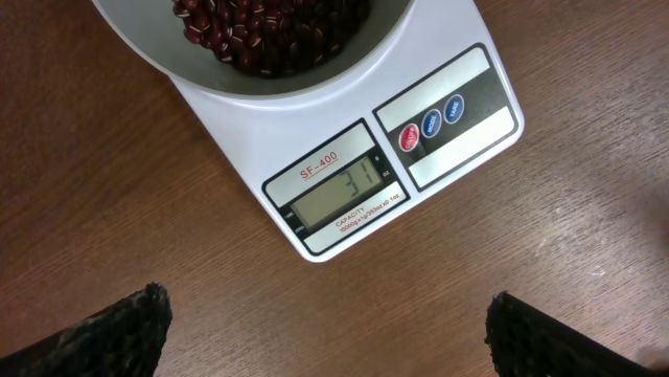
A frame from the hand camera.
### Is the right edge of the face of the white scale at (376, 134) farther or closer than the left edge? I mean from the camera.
farther

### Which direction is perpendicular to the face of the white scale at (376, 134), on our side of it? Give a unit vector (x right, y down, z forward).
(0.09, 0.28, -0.95)

